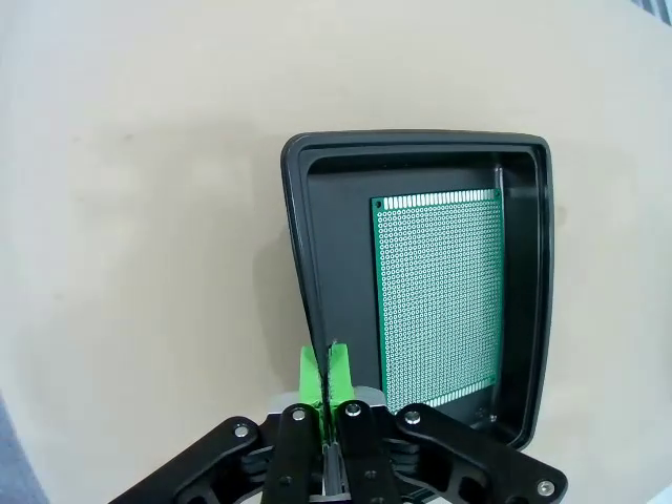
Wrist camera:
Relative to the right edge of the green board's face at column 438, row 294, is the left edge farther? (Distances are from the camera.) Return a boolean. false
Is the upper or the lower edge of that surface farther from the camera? lower
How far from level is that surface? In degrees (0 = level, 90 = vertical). 7°
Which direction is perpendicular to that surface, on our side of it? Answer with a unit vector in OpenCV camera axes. (0.28, 0.13, -0.95)
